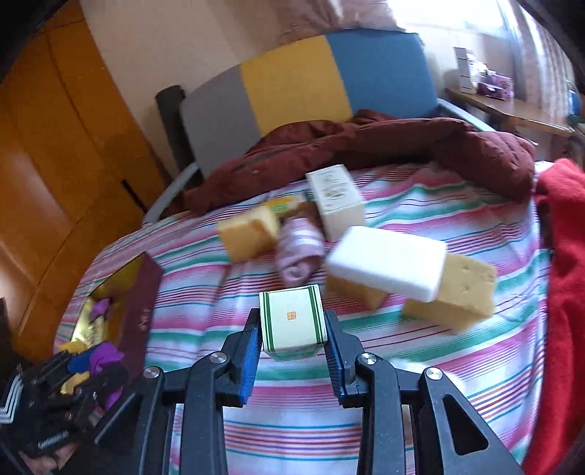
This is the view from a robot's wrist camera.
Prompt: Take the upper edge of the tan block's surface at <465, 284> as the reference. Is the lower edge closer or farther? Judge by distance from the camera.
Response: Closer

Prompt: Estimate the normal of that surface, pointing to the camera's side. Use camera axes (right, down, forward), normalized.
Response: [-0.28, -0.68, -0.67]

